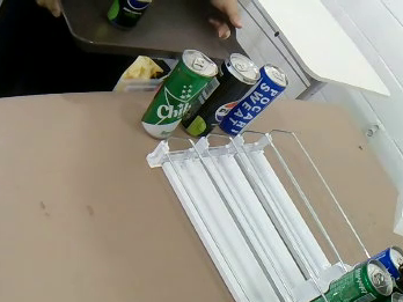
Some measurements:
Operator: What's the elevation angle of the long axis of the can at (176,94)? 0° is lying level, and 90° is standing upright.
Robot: 87 degrees.
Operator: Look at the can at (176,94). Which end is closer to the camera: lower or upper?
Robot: Upper.
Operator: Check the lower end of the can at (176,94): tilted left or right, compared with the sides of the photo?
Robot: Left.
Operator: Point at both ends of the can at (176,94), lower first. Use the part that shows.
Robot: (150,134) and (205,55)
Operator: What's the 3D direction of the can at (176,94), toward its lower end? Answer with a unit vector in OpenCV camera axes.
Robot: [-0.49, 0.62, 0.61]
